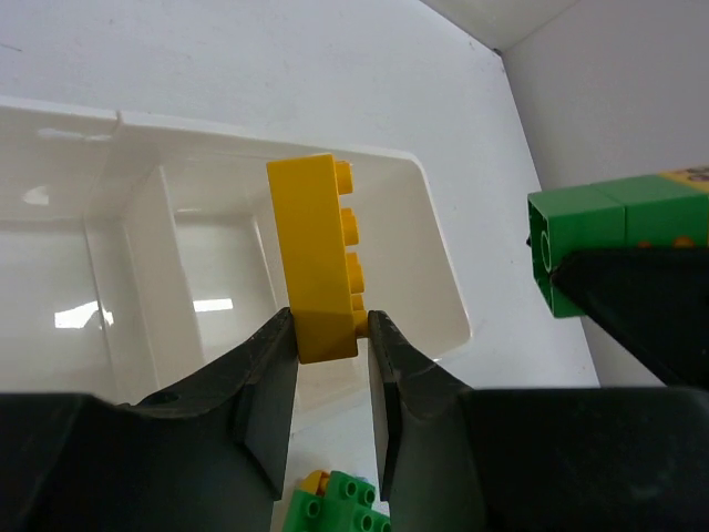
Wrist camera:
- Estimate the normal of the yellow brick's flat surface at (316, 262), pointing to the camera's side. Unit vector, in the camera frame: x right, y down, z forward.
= x=0.01, y=0.19, z=-0.98
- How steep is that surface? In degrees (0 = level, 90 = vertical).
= 51 degrees
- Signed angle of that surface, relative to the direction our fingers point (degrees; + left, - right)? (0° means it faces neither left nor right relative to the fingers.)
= -2
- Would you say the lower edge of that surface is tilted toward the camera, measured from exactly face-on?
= No
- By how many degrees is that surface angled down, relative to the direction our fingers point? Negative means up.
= -39
